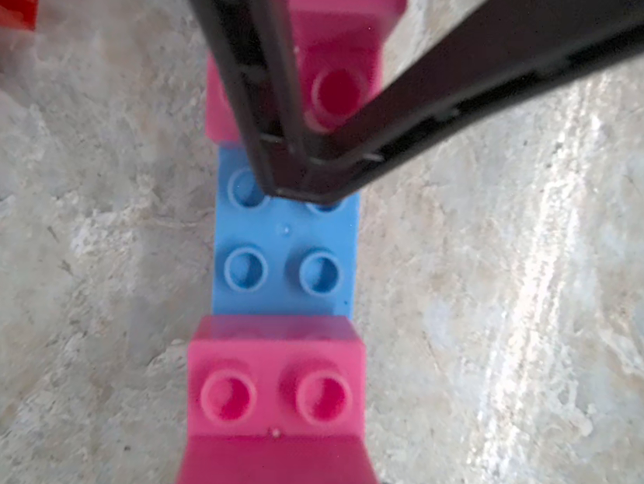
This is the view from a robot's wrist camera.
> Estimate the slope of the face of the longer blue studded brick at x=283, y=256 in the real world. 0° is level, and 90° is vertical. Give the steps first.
Normal (right, down, forward): (0.07, 0.03, -1.00)
Up: (0.07, 0.10, -0.99)
Result: 4°
